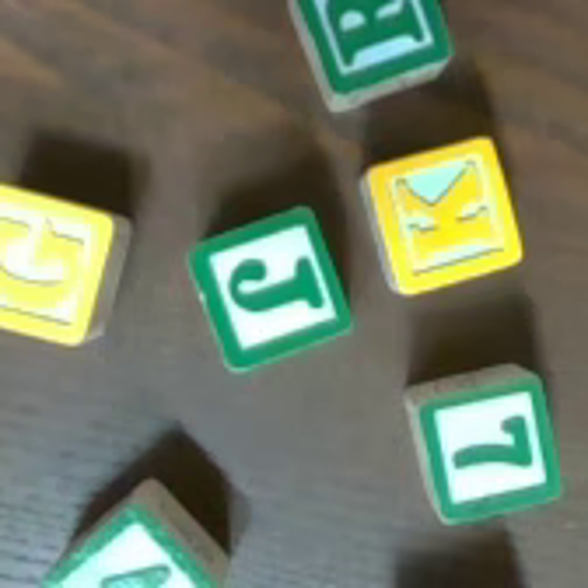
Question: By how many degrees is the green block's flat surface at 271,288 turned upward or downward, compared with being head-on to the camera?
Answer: 2° down.

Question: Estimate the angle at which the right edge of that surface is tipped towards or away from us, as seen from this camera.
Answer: 2° towards.

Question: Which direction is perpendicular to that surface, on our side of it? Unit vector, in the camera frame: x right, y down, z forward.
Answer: x=-0.02, y=0.04, z=-1.00

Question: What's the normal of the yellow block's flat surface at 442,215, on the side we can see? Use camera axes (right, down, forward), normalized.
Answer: x=0.01, y=0.04, z=-1.00

